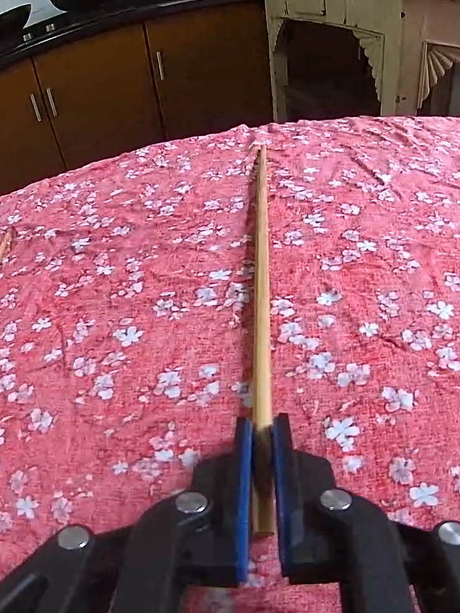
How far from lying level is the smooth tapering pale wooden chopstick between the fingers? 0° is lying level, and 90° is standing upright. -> 1 degree.
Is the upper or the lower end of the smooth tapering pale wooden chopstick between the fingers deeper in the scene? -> The upper end.
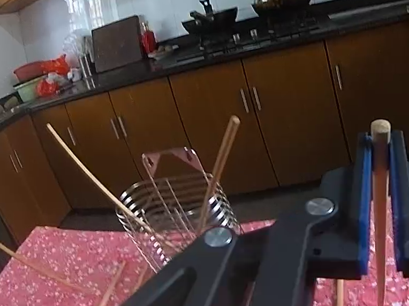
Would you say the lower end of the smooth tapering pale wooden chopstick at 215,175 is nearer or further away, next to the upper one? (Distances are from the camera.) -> Further away.
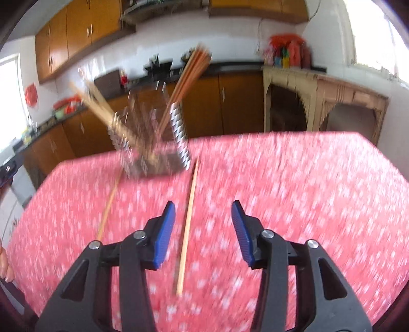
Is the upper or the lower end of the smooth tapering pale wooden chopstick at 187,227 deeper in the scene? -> The upper end.
